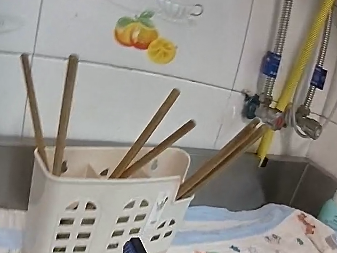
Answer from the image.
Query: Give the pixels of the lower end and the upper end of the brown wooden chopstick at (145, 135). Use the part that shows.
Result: (111, 180) and (178, 89)
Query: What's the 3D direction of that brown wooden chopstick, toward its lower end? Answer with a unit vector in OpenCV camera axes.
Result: x=-0.60, y=0.80, z=0.04
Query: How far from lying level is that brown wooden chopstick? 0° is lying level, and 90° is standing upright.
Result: 66°
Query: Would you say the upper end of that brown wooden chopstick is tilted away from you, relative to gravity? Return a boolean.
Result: true
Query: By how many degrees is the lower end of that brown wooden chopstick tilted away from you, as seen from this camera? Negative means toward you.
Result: 6
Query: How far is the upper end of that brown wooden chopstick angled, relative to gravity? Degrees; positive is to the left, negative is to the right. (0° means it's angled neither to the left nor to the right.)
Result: -21
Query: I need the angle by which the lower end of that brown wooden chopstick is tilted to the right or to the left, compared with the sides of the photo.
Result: 36° to the left
